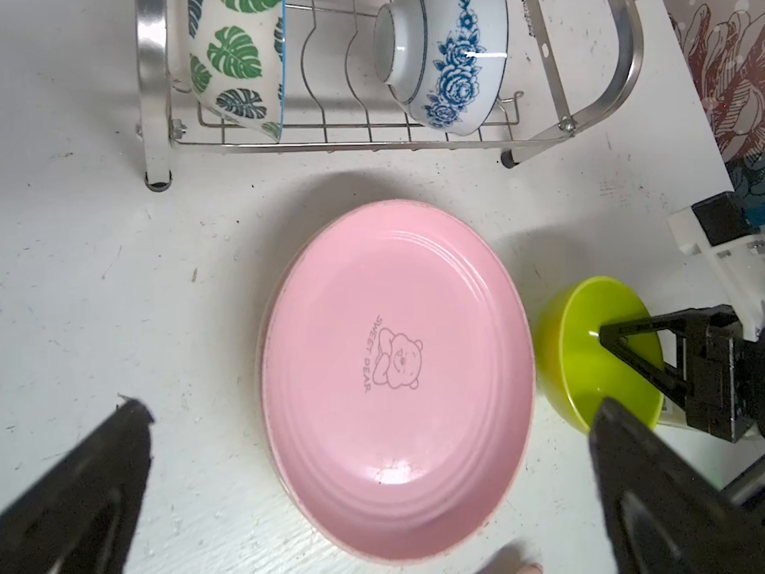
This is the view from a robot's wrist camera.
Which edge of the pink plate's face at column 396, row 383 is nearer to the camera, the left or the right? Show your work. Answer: Normal (right, down, forward): [0.46, -0.08, -0.88]
Result: The left edge
